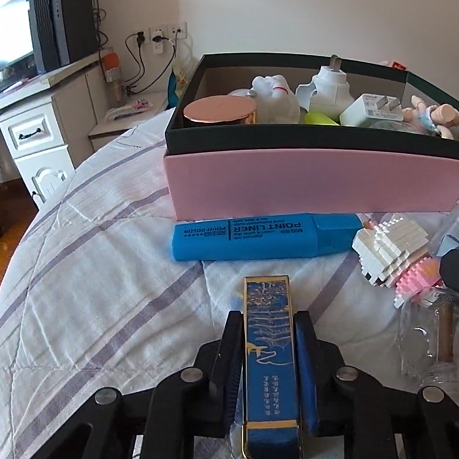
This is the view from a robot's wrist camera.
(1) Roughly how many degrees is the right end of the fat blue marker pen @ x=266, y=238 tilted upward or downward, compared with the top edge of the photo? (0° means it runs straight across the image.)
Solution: 3 degrees up
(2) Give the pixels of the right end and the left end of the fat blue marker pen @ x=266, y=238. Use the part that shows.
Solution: x=361, y=233 and x=171, y=243
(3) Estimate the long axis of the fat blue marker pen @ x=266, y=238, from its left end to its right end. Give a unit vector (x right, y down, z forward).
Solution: x=1.00, y=-0.06, z=-0.06
